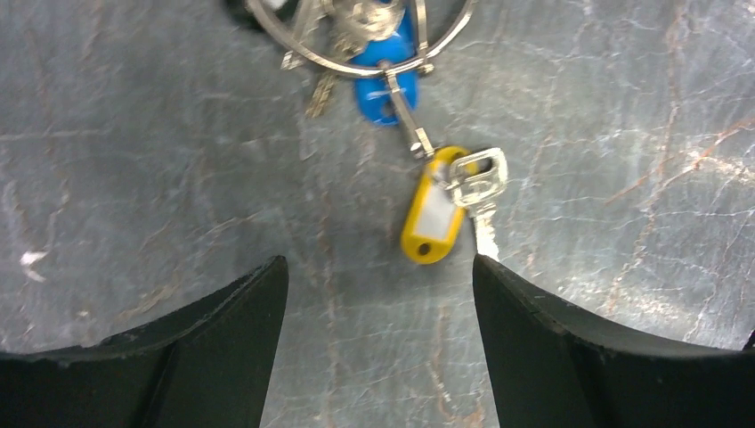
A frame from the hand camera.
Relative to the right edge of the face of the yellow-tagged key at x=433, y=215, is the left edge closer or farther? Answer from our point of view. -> Closer
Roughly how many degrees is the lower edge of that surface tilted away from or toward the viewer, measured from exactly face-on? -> 16 degrees away
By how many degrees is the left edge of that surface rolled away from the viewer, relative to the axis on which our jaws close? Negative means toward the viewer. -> -10
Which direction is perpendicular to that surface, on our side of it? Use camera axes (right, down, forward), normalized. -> [0.16, 0.25, -0.95]
